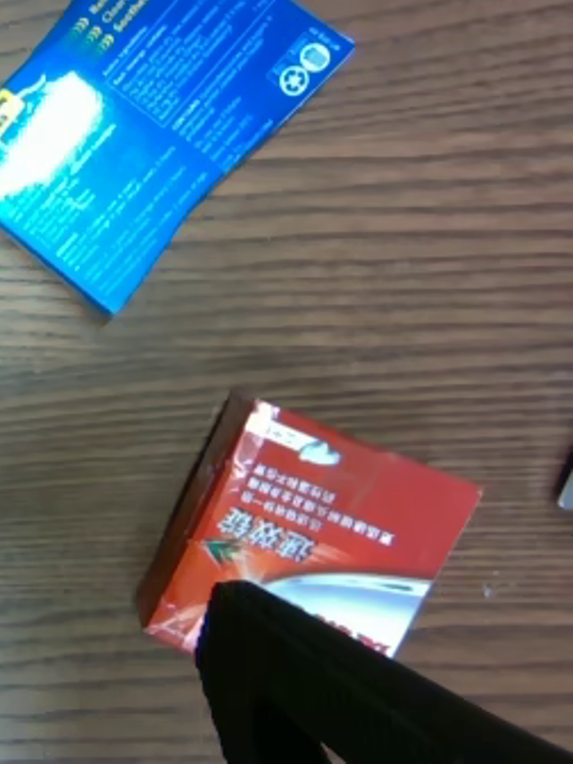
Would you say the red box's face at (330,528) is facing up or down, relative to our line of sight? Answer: down
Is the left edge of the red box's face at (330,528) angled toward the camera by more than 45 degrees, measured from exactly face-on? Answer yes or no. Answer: no
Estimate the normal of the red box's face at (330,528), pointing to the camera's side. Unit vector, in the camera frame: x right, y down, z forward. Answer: (0.40, 0.09, -0.91)
